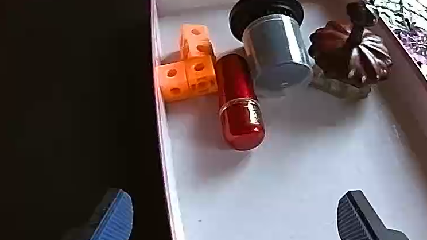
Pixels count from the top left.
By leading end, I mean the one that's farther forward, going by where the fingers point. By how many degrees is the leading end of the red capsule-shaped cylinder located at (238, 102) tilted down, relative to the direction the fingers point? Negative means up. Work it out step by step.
Ends: upper (230, 53); lower (246, 150)
Axis, lower to upper (right, down, forward): (-0.09, -0.83, 0.54)
Fingers: (0.04, -0.32, 0.95)
Result: -38
